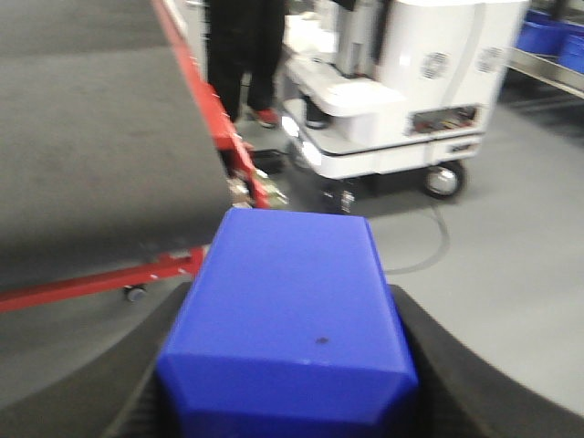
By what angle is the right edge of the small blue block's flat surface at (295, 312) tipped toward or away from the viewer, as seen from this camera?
4° away.
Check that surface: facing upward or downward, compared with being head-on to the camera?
Up.
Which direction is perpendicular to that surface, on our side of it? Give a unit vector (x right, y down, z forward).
(0.04, -0.88, -0.46)
